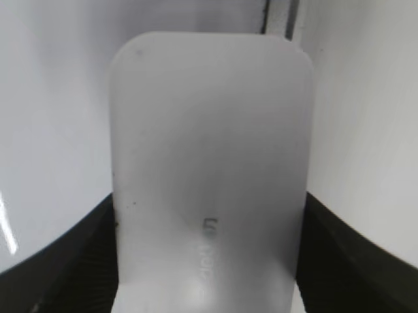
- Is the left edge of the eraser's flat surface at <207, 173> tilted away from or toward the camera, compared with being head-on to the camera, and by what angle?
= 0 degrees.
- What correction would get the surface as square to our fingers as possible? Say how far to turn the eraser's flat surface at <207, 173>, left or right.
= Turn it 1 degree right.
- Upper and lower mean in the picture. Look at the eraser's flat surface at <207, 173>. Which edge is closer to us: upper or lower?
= The upper edge.
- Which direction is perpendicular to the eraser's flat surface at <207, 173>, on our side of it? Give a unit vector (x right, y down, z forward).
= x=0.00, y=0.25, z=-0.97
